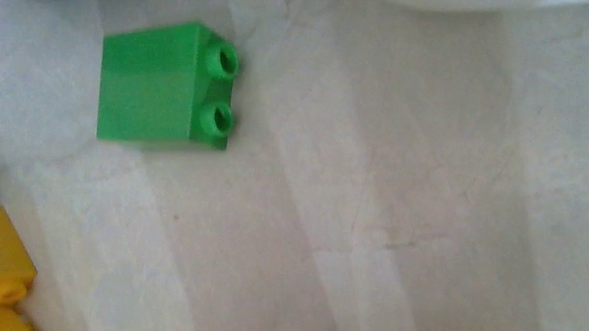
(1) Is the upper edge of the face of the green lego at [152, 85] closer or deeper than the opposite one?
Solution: Deeper.
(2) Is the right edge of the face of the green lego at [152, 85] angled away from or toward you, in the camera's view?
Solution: Toward me.
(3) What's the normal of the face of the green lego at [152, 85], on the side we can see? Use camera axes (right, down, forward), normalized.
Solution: x=-0.50, y=-0.16, z=-0.85
